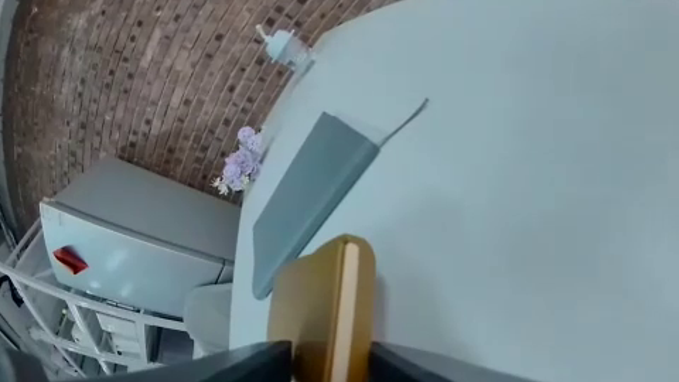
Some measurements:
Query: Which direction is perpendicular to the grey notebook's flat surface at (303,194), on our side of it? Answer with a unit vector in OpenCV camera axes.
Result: [-0.74, -0.42, -0.52]
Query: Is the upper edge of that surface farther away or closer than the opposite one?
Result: Farther away
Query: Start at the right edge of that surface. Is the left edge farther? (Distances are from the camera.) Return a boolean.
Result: True
